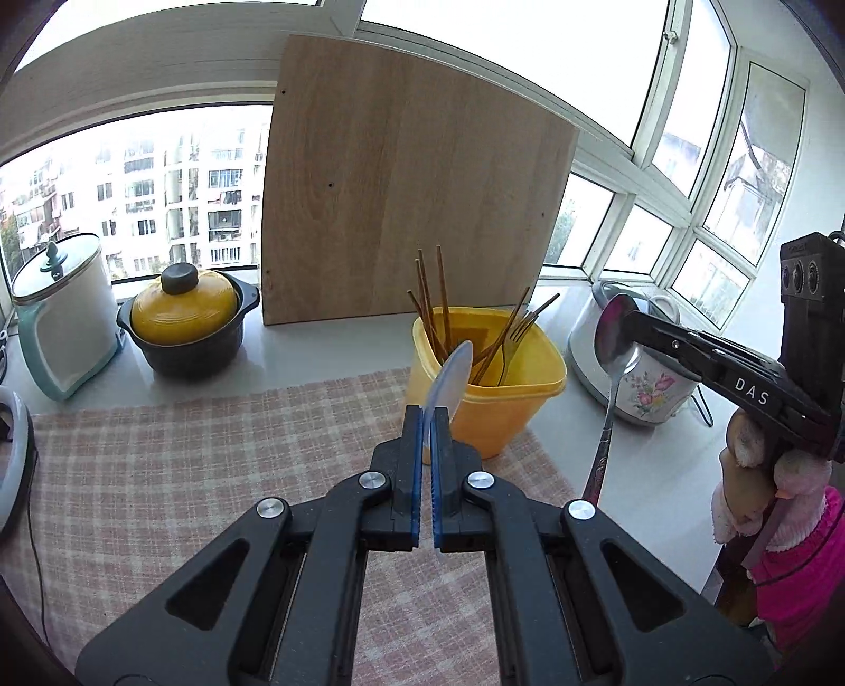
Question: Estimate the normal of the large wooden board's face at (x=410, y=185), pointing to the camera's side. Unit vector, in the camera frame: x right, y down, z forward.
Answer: x=0.46, y=0.55, z=-0.69

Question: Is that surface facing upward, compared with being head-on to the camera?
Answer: no

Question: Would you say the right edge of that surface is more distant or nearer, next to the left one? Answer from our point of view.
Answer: more distant

